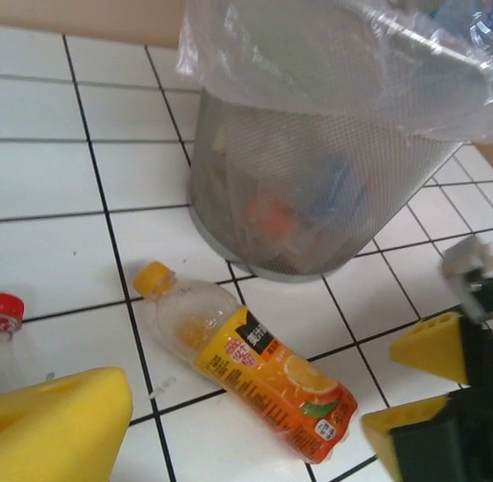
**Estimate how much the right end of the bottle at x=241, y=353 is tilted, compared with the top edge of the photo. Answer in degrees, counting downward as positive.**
38

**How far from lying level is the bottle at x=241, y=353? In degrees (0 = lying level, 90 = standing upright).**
3°

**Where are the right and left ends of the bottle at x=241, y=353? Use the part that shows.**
x=344, y=434 and x=139, y=273

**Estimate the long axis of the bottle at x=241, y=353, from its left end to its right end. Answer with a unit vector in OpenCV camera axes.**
[0.77, 0.58, -0.25]

